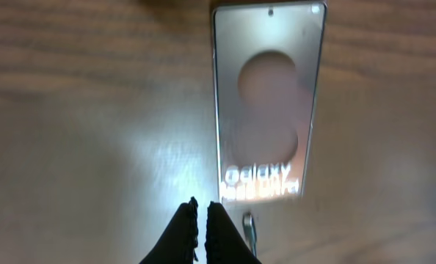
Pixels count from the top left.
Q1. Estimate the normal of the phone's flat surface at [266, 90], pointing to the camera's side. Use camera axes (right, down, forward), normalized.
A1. (0.19, 0.42, -0.89)

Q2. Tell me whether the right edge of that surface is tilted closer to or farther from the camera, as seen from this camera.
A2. farther

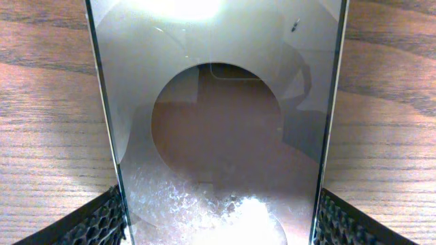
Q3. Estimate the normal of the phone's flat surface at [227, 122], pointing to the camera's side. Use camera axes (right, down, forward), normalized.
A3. (-0.01, 0.29, -0.96)

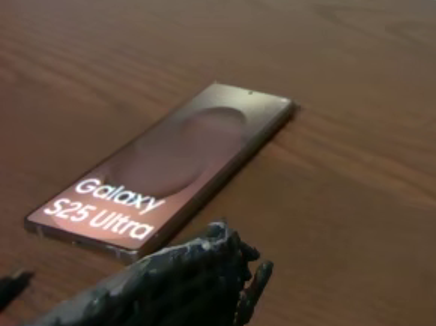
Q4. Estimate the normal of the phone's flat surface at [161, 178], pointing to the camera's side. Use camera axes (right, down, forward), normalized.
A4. (-0.18, -0.76, -0.62)

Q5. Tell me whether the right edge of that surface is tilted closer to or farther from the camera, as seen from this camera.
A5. closer

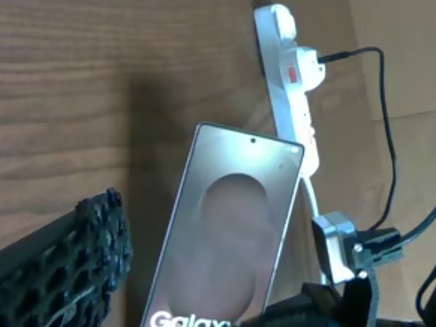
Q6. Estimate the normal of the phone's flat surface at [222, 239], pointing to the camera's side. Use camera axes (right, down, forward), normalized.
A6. (0.11, 0.19, -0.98)

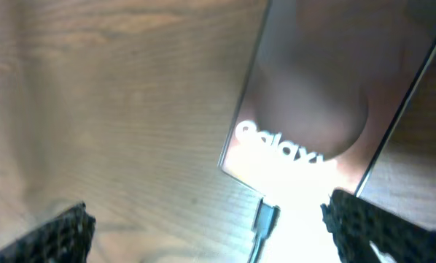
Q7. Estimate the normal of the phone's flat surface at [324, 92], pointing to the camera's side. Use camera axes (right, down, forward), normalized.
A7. (-0.48, 0.10, -0.87)

